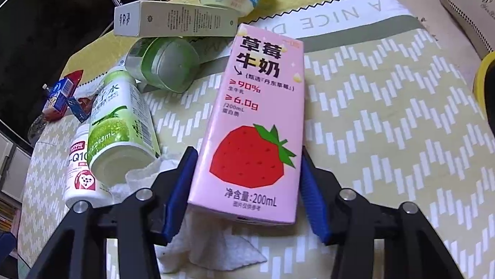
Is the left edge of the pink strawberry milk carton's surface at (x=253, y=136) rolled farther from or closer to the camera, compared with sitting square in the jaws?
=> closer
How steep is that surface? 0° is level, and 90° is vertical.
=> 30°
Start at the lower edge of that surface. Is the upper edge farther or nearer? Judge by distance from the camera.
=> farther
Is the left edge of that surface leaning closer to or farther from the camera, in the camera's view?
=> closer
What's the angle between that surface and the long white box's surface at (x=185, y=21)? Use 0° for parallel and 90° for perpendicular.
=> 63°
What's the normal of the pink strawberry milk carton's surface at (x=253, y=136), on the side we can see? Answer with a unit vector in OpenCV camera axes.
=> [0.20, -0.40, -0.89]
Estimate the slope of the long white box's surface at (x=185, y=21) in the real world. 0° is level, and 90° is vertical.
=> 88°
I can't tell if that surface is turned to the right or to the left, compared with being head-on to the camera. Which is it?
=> right
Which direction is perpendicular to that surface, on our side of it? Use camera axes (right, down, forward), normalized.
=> [0.73, 0.43, -0.53]
